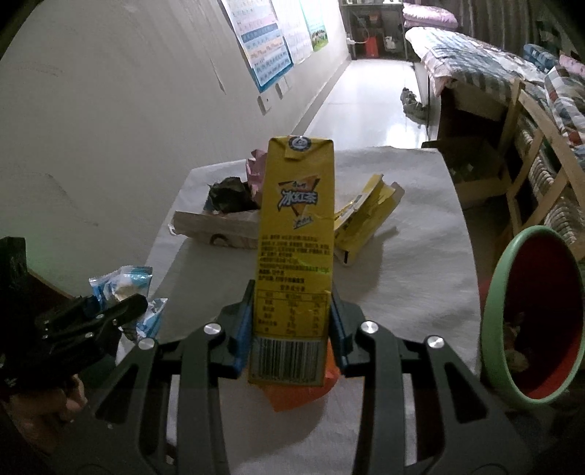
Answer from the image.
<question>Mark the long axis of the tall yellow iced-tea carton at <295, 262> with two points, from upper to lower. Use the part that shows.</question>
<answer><302, 136> and <287, 388></answer>
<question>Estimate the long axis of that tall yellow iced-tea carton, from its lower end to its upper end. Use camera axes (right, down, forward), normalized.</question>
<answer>(0.06, -0.98, 0.18)</answer>
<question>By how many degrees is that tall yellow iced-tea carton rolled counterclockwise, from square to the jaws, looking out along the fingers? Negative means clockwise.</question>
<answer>-4</answer>
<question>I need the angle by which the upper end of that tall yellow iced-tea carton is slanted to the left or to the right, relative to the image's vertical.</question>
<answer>3° right</answer>
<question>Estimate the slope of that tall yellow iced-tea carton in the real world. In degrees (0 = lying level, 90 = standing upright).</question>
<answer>20°</answer>
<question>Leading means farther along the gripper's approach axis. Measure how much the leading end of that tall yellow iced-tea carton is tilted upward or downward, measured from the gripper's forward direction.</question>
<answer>63° up</answer>
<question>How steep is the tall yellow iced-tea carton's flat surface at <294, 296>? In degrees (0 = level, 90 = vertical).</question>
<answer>25°</answer>
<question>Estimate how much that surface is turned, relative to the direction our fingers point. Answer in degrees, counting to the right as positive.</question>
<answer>-4</answer>
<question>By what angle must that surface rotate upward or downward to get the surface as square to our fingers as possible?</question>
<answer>turn it 26° down</answer>
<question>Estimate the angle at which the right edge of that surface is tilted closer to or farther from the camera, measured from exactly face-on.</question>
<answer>2° closer</answer>
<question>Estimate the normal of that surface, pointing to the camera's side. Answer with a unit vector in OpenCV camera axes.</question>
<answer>(-0.05, -0.17, -0.98)</answer>
